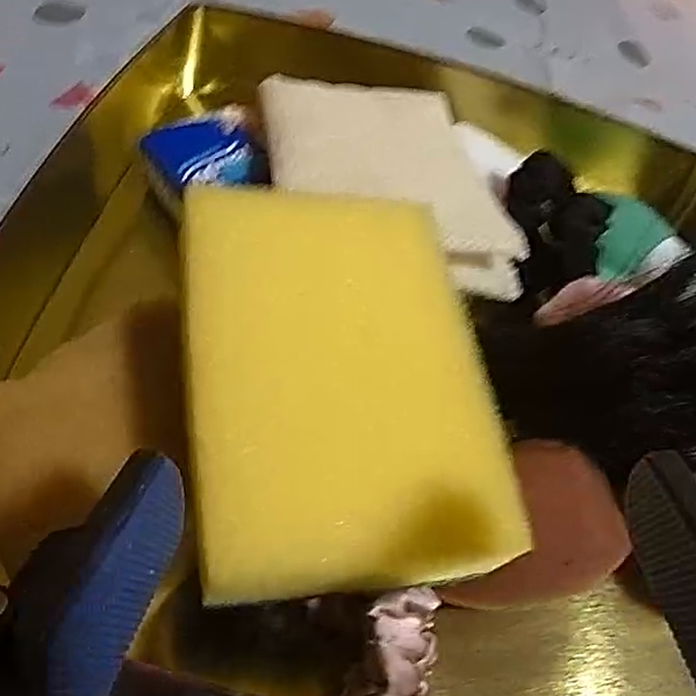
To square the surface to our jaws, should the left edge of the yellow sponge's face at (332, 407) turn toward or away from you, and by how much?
Turn it 21° away from me.
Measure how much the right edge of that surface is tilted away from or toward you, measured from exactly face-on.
19° away.
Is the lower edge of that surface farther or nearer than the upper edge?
Nearer.
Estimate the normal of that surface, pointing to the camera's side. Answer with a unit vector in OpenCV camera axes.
[0.32, -0.51, -0.80]
